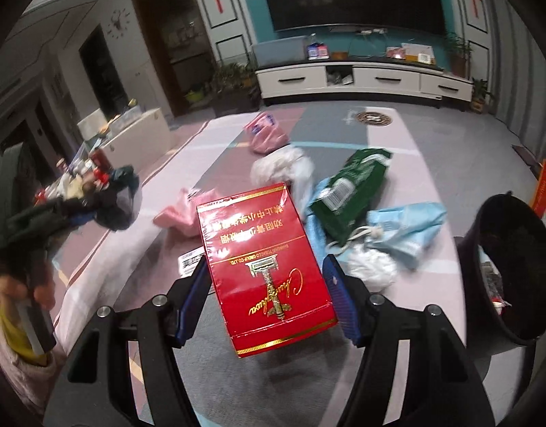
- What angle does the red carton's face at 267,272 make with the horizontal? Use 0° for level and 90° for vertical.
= 25°
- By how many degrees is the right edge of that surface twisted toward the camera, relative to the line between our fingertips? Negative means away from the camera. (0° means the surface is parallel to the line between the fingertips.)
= -2
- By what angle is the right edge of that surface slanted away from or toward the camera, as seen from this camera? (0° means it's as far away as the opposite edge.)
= 1° away
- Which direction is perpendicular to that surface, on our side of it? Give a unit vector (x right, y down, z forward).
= [0.05, -0.39, -0.92]
